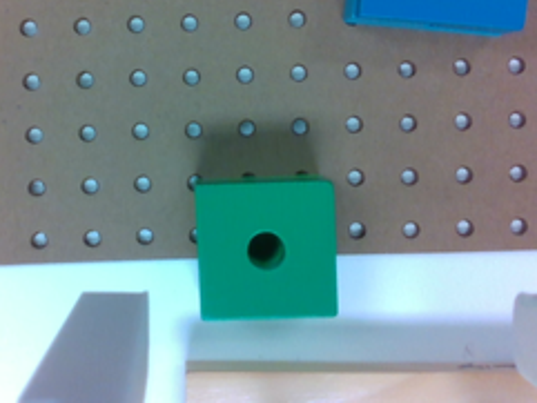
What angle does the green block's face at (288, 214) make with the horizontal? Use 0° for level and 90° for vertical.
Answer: 0°
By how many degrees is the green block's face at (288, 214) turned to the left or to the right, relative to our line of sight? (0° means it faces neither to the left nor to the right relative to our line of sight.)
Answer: To the right by 9°
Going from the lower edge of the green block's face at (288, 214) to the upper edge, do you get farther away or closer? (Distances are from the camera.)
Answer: Closer
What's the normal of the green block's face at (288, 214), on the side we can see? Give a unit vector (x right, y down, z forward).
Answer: (0.12, 0.15, -0.98)
